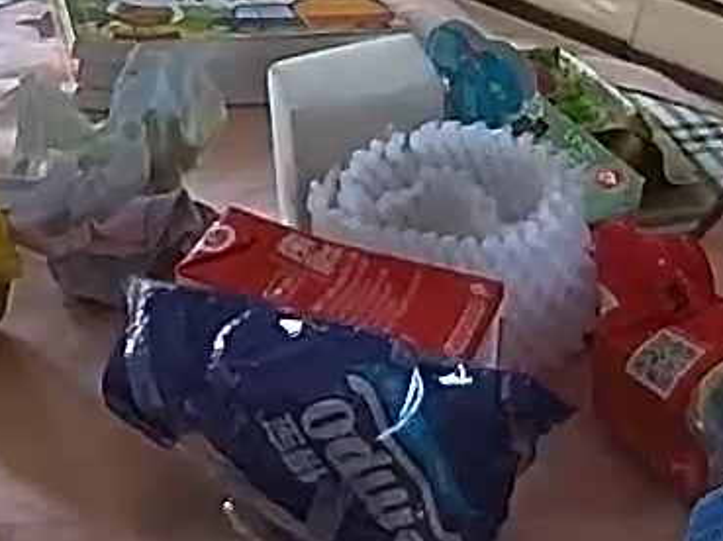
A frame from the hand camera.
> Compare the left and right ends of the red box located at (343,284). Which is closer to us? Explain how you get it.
Ends: right (499,330); left (187,237)
Axis, left to right (right, down, forward): [0.91, 0.27, -0.30]
Result: right
